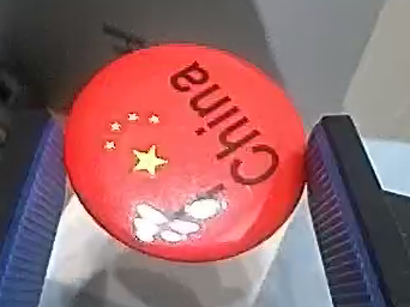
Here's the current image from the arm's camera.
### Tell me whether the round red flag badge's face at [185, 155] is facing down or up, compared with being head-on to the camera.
Up.

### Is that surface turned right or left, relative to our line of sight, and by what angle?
6 degrees right.

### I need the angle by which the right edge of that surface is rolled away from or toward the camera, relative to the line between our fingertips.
5 degrees away from the camera.

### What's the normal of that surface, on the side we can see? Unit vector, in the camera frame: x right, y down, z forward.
x=0.11, y=-0.40, z=-0.91

